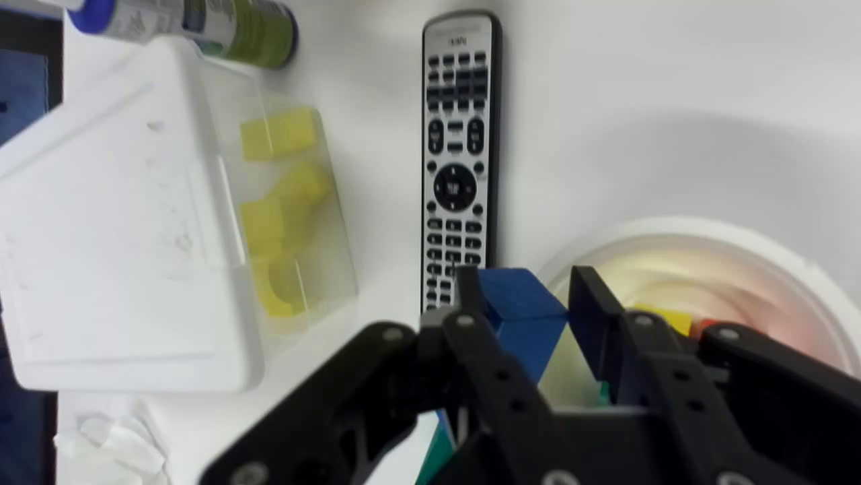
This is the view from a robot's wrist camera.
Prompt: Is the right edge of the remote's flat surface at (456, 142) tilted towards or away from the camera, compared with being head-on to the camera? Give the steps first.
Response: Normal (right, down, forward): [-0.50, 0.13, -0.85]
Result: Towards

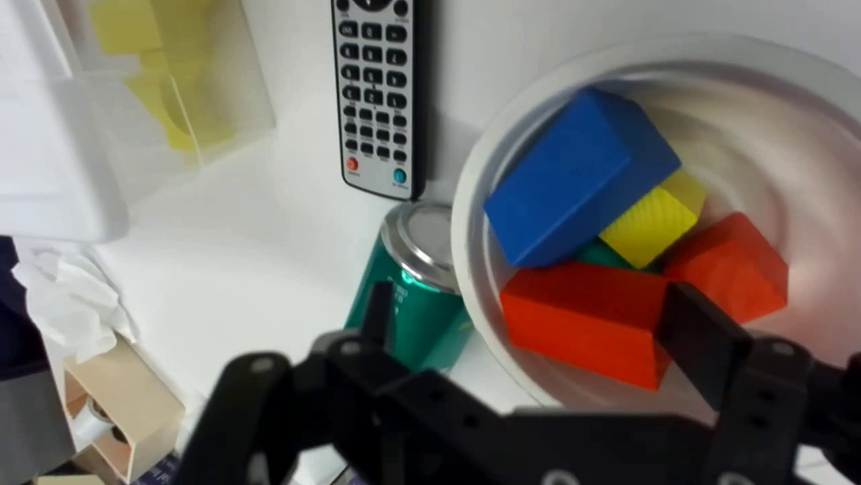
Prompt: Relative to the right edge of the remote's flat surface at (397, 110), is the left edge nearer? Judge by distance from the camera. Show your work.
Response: Normal (right, down, forward): [-0.49, 0.42, -0.76]
Result: No

